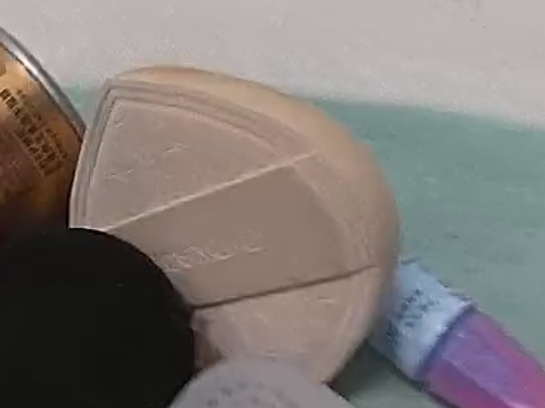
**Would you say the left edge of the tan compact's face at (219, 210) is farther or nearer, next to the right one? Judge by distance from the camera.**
Farther

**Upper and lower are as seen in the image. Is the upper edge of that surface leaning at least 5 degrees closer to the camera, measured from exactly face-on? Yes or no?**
Yes

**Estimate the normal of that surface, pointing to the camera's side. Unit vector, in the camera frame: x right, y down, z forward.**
(-0.46, 0.26, -0.85)

